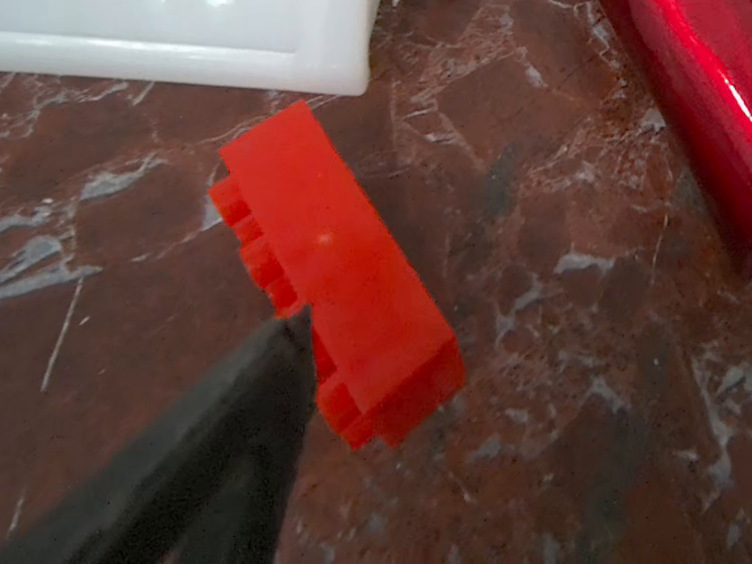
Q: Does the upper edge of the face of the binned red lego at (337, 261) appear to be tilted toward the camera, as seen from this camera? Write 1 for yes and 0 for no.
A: 0
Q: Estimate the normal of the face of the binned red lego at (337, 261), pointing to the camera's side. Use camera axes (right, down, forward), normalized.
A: (-0.17, -0.32, -0.93)
